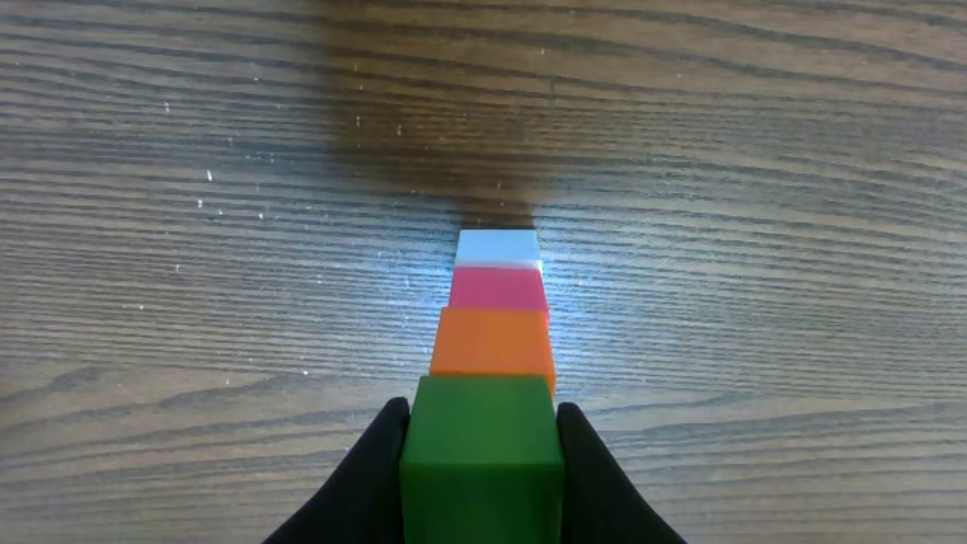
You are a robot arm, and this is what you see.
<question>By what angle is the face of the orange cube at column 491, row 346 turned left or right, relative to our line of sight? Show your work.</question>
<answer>Normal (right, down, forward): [0.01, -0.89, -0.46]
Result: 1 degree right</answer>
